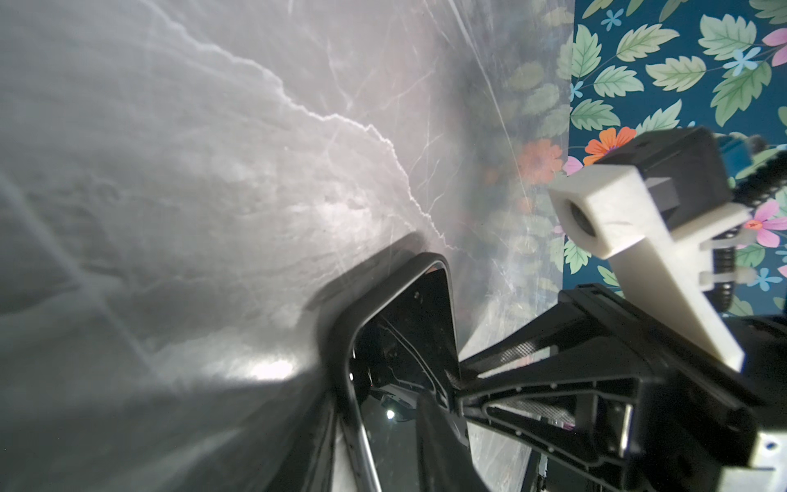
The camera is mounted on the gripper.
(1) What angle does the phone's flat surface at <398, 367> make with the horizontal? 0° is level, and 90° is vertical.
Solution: 8 deg.
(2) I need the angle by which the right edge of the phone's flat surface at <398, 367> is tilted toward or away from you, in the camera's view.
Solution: Away from me by 49 deg.
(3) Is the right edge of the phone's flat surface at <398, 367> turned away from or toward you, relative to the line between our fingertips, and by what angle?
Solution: Away from me by 42 deg.
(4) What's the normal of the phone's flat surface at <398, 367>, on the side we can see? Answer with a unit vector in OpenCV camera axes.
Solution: (0.72, -0.01, -0.69)
